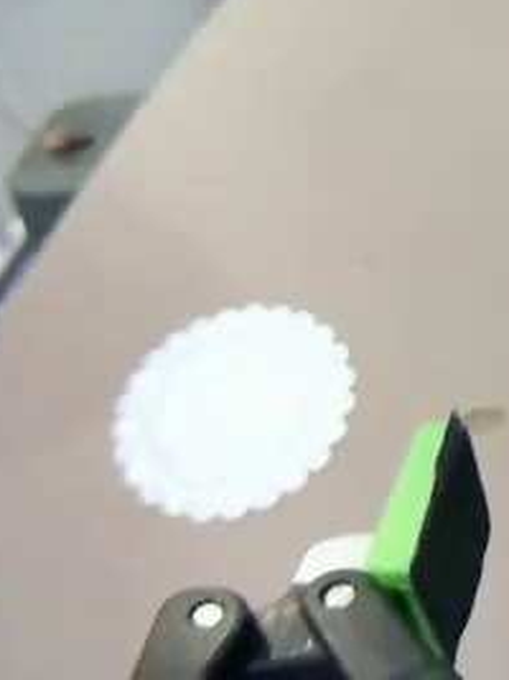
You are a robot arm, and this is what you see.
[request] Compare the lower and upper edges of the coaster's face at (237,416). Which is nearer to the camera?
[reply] The lower edge.
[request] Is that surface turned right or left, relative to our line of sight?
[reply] Left.
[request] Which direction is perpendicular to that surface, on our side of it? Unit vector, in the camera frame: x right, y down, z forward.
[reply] x=-0.35, y=-0.64, z=-0.68
